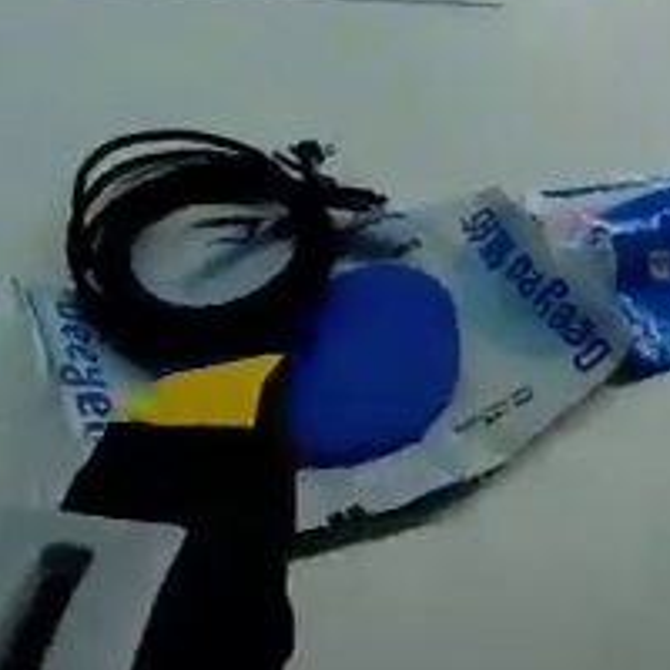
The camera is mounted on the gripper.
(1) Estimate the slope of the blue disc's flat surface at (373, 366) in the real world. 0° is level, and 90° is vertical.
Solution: 1 degree
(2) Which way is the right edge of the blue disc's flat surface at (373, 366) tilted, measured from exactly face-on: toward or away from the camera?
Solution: away from the camera
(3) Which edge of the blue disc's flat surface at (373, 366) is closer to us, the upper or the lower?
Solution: the lower edge
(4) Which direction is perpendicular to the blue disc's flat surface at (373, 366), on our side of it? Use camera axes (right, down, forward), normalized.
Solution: (0.12, -0.53, -0.84)
